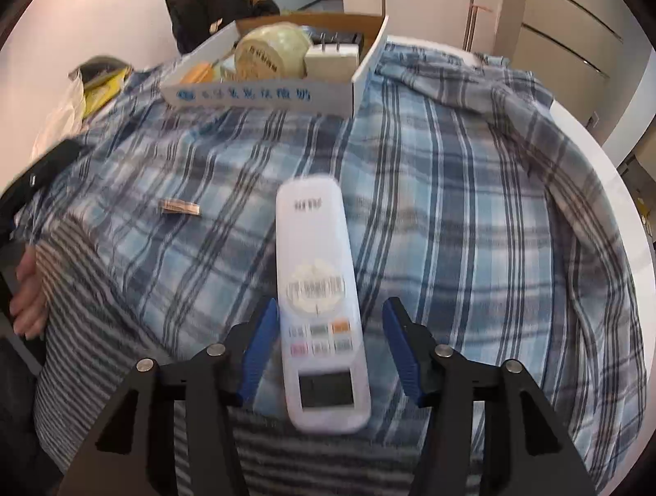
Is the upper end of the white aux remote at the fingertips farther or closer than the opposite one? Farther.
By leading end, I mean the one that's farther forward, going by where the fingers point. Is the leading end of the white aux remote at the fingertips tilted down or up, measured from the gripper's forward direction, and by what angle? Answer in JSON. {"direction": "up", "degrees": 43}
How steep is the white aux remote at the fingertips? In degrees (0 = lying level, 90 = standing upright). 6 degrees.
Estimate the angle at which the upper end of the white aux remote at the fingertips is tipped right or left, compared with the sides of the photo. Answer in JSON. {"direction": "left", "degrees": 6}
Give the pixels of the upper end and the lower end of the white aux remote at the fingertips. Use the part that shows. (306, 175) and (334, 434)
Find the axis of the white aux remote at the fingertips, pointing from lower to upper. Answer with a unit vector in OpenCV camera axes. [-0.11, -0.87, 0.49]
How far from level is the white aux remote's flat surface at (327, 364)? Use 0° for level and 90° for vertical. 4 degrees.
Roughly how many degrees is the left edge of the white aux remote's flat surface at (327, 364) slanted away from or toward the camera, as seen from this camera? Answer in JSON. {"direction": "away", "degrees": 7}
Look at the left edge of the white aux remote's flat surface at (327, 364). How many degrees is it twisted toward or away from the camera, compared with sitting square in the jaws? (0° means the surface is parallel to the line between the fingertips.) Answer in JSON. {"direction": "away", "degrees": 7}
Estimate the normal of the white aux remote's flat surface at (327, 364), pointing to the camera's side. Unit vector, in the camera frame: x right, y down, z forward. [-0.11, -0.44, -0.89]
